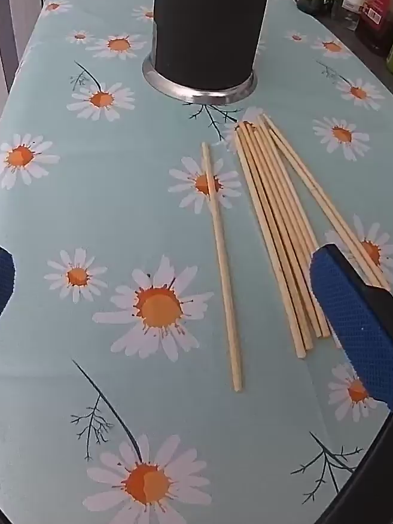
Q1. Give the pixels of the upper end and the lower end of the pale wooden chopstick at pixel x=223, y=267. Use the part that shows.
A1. x=204, y=142 and x=239, y=391

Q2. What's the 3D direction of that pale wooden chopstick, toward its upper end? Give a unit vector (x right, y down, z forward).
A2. x=-0.09, y=-0.88, z=0.47

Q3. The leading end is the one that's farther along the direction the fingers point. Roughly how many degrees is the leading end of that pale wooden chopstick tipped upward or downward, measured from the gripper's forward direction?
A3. up by 29°

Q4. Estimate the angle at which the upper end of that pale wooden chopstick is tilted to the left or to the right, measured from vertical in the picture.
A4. left by 8°

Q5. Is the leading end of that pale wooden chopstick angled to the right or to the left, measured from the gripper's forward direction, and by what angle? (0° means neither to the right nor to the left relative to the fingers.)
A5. left by 2°

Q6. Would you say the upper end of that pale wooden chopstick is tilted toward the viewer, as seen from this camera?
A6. no

